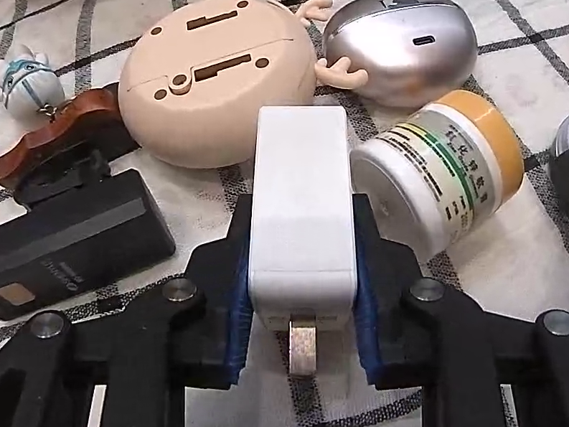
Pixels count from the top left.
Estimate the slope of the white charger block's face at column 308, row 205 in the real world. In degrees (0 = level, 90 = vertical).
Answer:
3°
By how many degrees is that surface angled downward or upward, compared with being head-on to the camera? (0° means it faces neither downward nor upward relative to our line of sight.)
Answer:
29° upward
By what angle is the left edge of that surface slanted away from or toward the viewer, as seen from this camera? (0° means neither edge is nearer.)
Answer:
1° away from the viewer
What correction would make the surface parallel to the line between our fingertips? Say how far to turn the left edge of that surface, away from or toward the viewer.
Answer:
turn it 2° toward the viewer
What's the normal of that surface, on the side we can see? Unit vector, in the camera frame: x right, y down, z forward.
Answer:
[-0.05, -0.47, -0.88]
